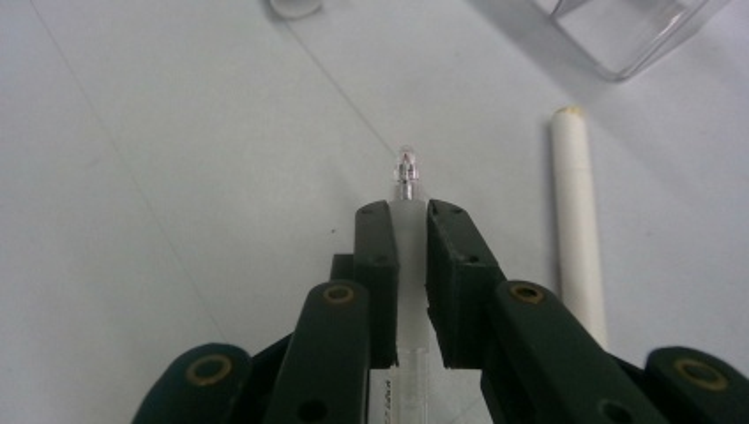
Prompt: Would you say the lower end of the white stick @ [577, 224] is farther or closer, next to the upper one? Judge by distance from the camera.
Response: Closer

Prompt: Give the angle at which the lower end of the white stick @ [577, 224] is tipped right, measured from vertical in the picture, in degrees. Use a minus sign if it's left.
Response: 5

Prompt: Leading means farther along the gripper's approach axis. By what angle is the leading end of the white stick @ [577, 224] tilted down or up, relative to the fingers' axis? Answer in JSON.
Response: {"direction": "up", "degrees": 58}

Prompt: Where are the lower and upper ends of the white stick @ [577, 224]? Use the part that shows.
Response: [588, 346] and [566, 107]

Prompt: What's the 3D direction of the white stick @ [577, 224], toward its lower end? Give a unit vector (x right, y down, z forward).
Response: x=-0.04, y=0.97, z=-0.24

